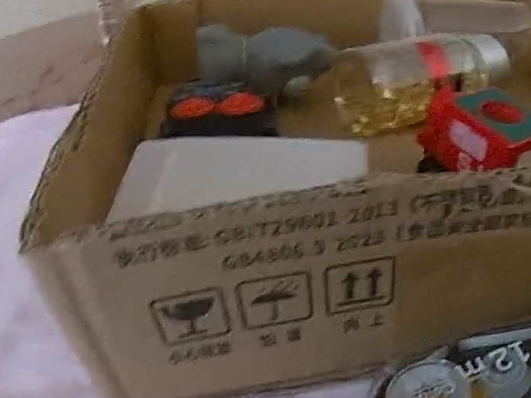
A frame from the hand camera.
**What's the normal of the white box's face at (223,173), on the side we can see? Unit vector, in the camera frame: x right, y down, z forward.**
[-0.04, -0.76, -0.65]

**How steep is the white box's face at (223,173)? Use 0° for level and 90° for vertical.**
5 deg.

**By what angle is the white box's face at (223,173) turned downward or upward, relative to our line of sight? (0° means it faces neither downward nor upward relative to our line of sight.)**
Upward by 52 deg.

